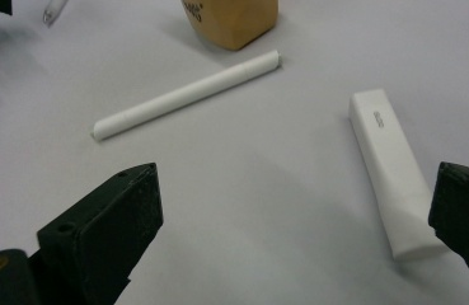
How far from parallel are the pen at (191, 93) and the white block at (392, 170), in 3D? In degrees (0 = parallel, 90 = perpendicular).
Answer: 71 degrees
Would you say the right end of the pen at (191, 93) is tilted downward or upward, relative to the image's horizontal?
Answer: upward
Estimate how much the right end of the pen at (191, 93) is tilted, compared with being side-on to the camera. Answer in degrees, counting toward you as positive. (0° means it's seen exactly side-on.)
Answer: 7
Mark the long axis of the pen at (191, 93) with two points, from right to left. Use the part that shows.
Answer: (281, 57) and (91, 134)
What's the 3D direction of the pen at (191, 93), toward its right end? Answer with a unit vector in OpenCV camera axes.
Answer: (0.92, -0.39, -0.06)
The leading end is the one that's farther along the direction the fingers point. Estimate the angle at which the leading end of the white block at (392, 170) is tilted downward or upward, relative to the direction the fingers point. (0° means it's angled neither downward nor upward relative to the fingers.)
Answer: upward by 40 degrees
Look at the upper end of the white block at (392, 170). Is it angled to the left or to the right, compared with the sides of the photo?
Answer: to the left
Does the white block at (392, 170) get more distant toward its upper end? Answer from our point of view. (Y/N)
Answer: Y
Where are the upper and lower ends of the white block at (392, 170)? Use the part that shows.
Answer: (367, 89) and (418, 260)
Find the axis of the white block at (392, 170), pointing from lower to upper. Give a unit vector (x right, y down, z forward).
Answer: (0.04, -0.84, 0.54)
